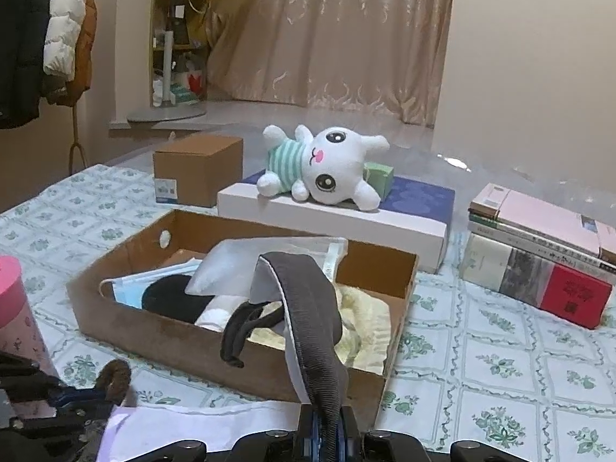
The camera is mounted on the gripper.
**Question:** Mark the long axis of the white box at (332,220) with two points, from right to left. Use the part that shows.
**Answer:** (447,243) and (216,202)

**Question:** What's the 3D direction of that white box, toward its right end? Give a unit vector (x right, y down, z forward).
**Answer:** x=0.94, y=0.17, z=-0.31

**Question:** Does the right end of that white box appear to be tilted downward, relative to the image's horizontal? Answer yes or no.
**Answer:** Yes.

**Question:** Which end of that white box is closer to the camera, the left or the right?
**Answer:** Right.

